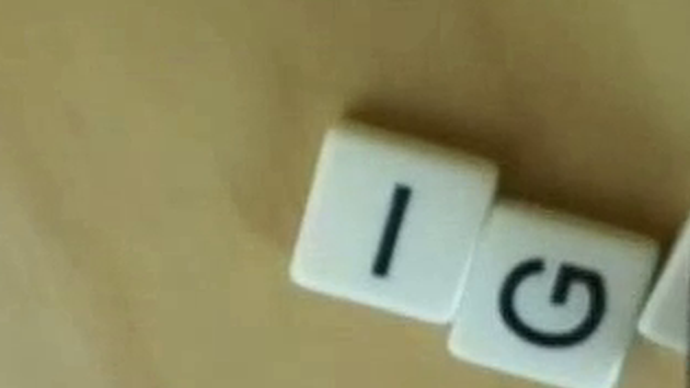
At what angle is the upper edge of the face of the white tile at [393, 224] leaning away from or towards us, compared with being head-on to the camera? towards us by 21 degrees
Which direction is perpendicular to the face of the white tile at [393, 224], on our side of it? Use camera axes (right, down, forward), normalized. x=-0.09, y=0.33, z=-0.94
